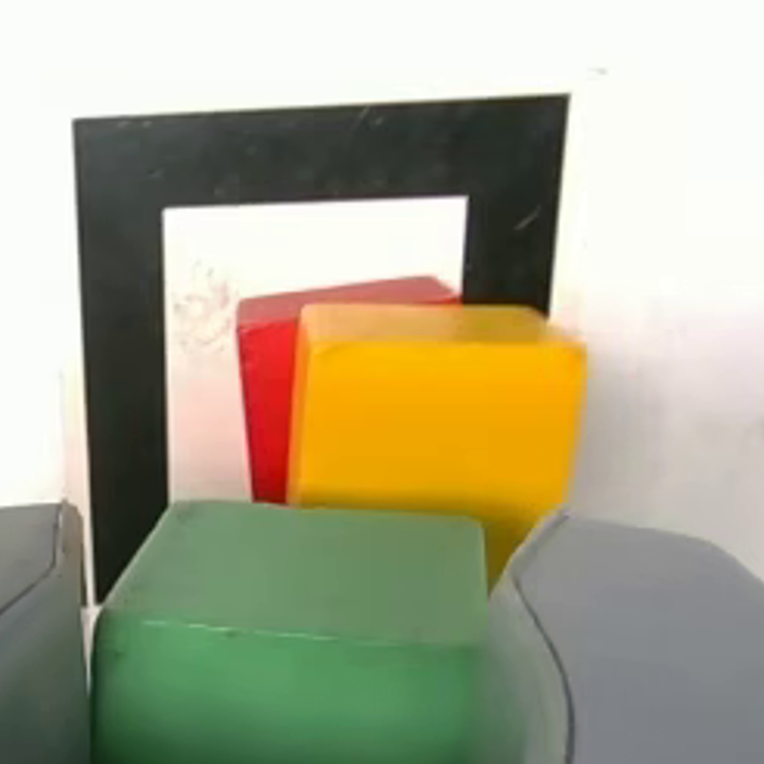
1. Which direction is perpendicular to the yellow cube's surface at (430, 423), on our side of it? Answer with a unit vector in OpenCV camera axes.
[0.10, 0.16, -0.98]
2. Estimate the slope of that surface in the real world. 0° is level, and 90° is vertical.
2°
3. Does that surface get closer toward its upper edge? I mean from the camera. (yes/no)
yes
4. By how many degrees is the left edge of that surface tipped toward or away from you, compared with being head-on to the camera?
8° toward
